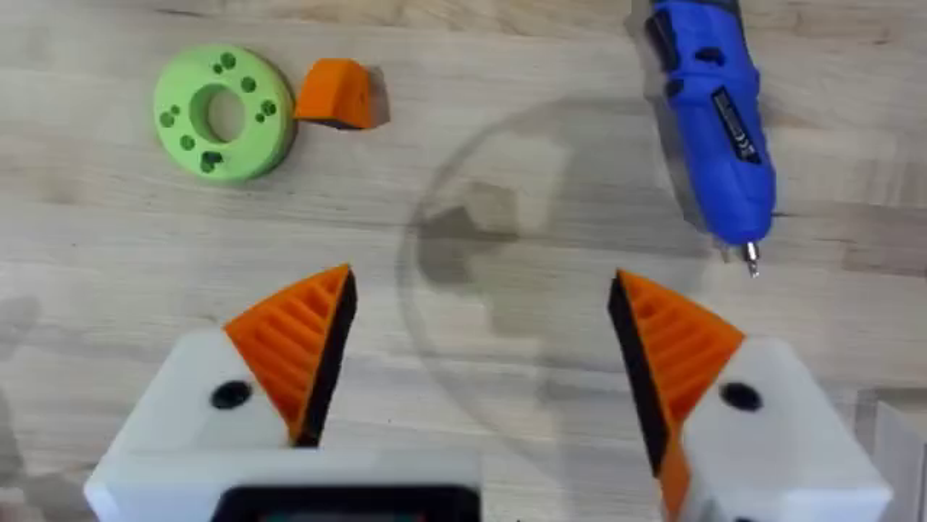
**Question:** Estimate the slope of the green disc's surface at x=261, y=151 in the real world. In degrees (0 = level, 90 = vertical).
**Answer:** 1°

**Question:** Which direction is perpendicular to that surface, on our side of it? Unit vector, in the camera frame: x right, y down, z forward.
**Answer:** (-0.06, 0.19, -0.98)

